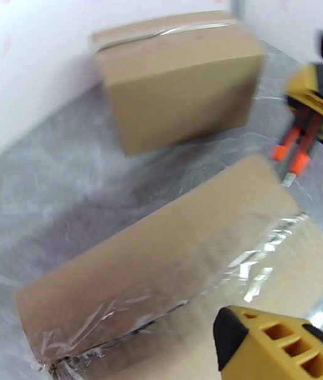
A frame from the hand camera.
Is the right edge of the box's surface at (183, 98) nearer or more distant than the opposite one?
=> more distant
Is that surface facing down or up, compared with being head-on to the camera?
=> down
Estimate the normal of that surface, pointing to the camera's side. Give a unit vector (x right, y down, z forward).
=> [0.31, 0.86, -0.40]
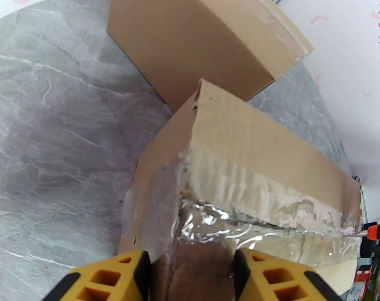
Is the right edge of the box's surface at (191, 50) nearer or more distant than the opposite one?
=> nearer
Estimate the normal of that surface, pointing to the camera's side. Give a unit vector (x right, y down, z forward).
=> [-0.68, 0.60, -0.43]
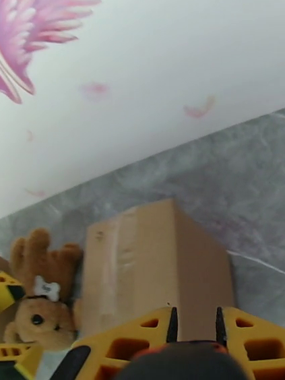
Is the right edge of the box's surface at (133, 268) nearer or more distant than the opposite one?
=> nearer
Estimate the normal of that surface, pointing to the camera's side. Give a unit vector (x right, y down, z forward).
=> [-0.53, -0.53, -0.66]
